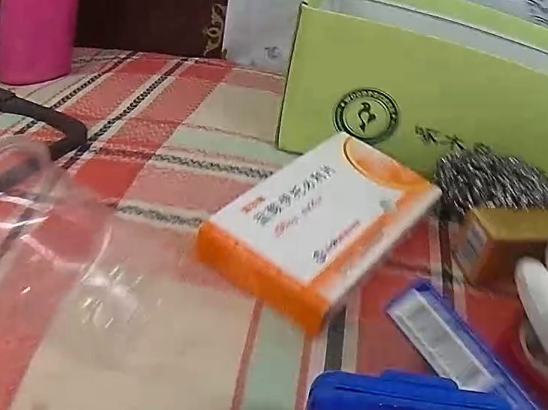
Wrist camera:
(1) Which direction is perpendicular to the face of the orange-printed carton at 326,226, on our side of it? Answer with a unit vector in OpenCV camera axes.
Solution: x=0.18, y=-0.74, z=-0.64
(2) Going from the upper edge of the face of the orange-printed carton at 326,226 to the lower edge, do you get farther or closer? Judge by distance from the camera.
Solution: closer
